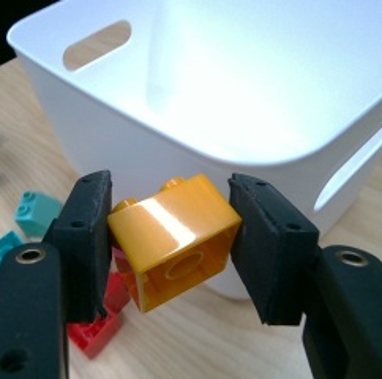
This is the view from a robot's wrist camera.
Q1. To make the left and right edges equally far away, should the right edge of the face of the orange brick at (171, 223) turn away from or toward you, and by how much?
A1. Turn it 3 degrees toward me

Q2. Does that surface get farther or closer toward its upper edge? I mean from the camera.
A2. Farther

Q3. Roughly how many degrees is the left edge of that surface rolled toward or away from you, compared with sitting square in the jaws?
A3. 2 degrees away from me

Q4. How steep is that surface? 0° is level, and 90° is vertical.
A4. 9 degrees

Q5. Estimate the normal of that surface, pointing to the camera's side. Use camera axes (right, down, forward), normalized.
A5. x=0.08, y=-0.61, z=-0.79

